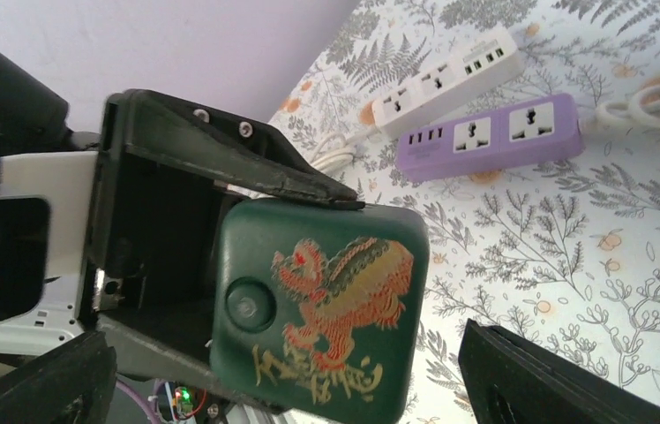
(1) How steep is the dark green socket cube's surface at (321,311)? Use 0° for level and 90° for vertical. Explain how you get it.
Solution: Normal (right, down, forward): (-0.22, 0.07, -0.97)
Up: (-0.57, -0.41, -0.71)
Result: 38°
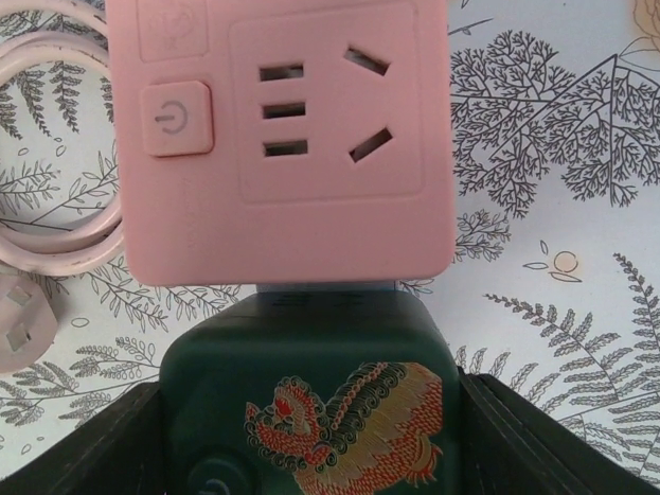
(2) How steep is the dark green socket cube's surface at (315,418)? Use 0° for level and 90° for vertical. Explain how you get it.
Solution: Normal (right, down, forward): (-0.08, 0.03, -1.00)
Up: (-0.11, 0.09, -0.99)
Result: 4°
